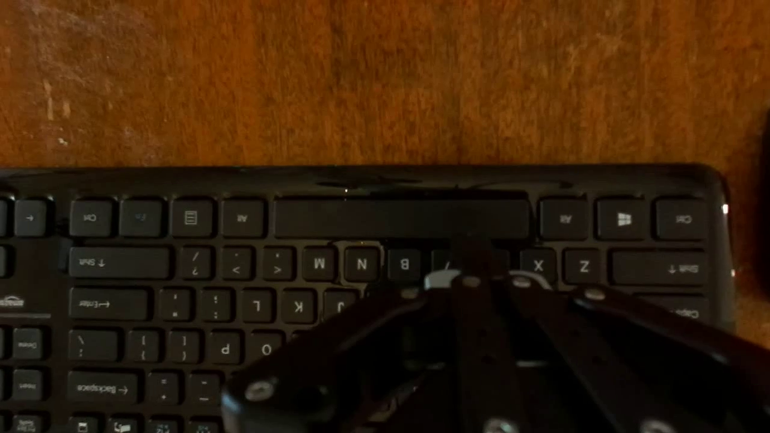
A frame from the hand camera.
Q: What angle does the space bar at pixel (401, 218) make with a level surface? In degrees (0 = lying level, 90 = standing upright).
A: 0 degrees
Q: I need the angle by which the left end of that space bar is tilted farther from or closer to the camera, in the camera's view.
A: farther from the camera by 3 degrees
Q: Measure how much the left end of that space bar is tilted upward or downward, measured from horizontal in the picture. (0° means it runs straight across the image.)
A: downward by 1 degree
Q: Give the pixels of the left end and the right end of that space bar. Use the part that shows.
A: (275, 221) and (529, 215)
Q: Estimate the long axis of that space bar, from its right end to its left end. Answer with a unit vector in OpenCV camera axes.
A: [-1.00, 0.02, 0.08]
